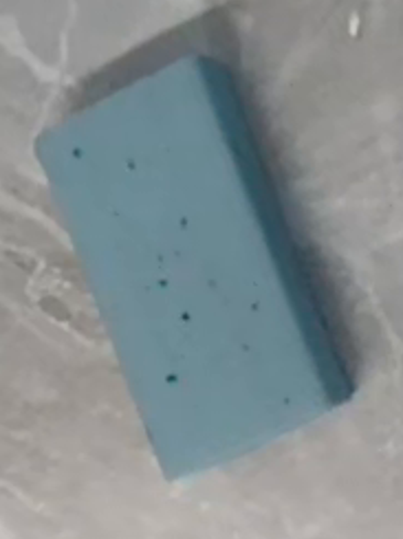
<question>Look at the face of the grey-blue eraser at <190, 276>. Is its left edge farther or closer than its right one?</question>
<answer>Farther</answer>
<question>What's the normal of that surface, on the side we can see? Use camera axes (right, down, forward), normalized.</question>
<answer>(-0.38, 0.02, -0.92)</answer>
